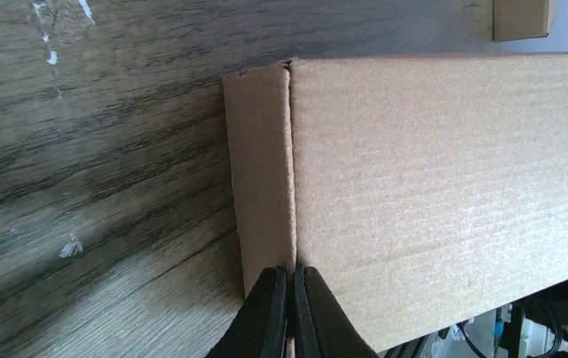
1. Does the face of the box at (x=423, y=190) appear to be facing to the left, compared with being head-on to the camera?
no
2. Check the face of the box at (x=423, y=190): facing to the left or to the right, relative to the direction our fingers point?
right
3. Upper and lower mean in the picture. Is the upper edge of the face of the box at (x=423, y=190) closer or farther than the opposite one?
closer
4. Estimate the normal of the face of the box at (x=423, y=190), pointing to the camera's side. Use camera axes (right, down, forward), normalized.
(0.43, 0.20, -0.88)
